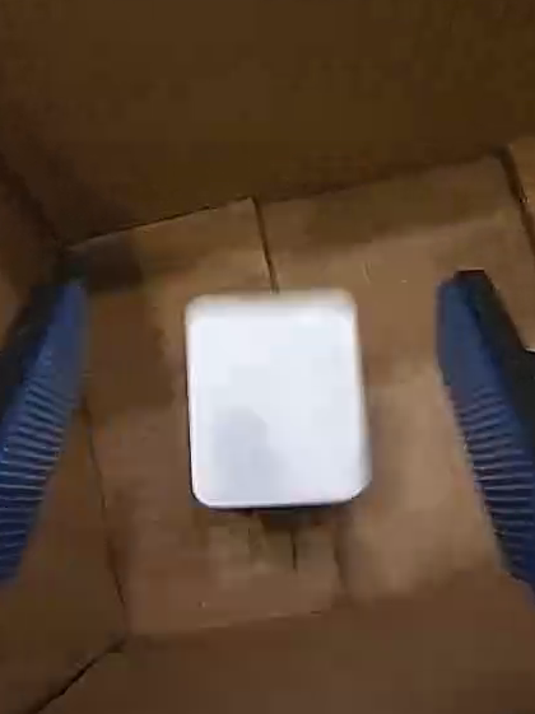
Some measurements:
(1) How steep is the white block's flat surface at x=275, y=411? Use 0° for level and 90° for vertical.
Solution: 4 degrees.
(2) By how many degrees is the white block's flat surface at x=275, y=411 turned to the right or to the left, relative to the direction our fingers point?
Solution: 2 degrees left.
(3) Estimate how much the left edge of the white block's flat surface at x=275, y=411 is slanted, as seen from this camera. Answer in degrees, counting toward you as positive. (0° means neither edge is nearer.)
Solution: 0
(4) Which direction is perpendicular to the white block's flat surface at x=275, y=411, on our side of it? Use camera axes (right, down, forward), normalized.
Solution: x=-0.01, y=-0.14, z=-0.99
